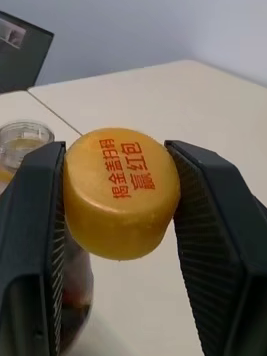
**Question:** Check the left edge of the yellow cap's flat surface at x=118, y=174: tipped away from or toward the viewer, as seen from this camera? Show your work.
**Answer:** Normal (right, down, forward): (0.16, -0.70, -0.69)
Result: Toward.

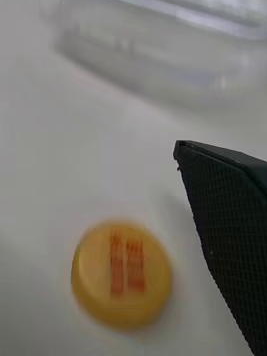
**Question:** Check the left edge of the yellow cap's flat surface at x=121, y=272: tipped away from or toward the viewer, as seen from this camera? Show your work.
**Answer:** Normal (right, down, forward): (0.27, -0.44, -0.86)
Result: Toward.

